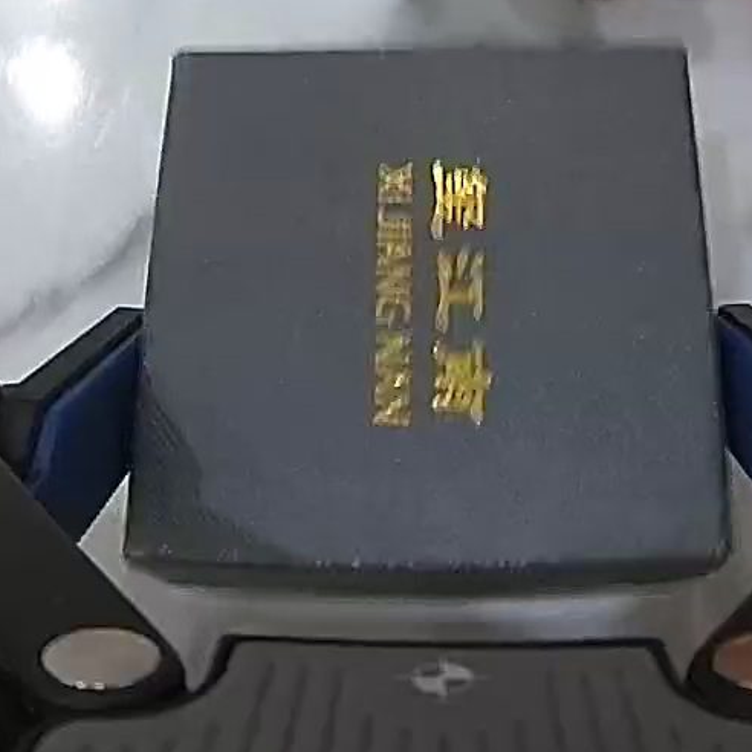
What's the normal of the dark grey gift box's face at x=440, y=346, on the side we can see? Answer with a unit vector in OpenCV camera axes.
[-0.08, -0.24, -0.97]
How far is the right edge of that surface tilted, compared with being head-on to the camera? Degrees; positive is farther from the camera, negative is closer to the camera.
-1
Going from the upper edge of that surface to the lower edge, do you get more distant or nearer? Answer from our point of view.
nearer
